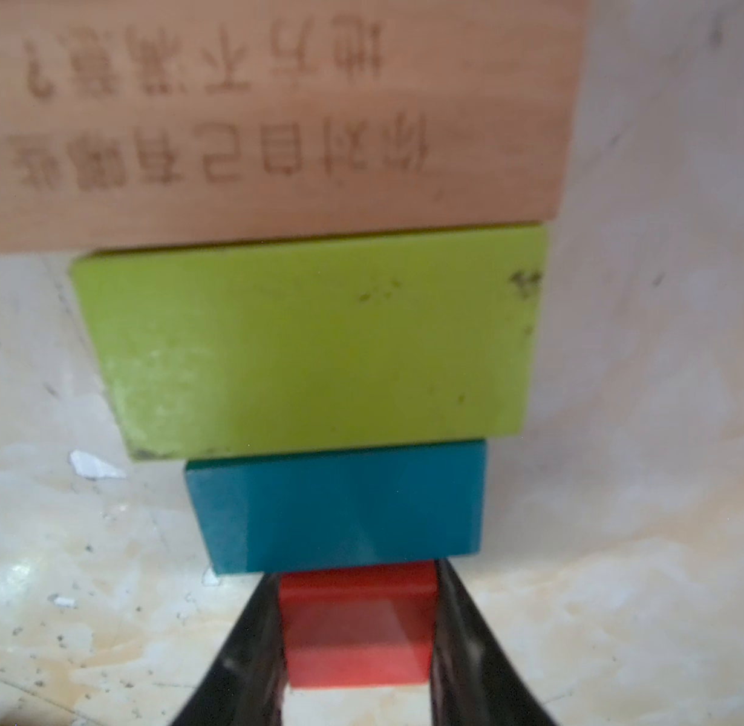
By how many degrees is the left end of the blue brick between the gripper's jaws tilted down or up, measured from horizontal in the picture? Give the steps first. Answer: Ends: left column 182, row 527; right column 493, row 498
Result: down by 5 degrees
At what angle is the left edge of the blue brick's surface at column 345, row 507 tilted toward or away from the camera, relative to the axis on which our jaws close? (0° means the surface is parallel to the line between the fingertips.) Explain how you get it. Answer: Normal (right, down, forward): [0.07, 0.45, -0.89]
Line between the fingertips: [1.00, 0.01, 0.03]
Result: toward the camera by 2 degrees
